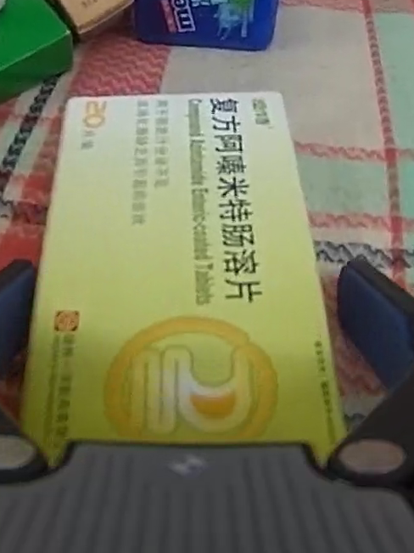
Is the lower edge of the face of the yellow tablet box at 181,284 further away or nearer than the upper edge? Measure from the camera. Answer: nearer
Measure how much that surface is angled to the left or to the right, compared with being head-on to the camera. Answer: 3° left
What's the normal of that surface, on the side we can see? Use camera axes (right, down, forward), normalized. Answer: (-0.01, -0.53, -0.85)
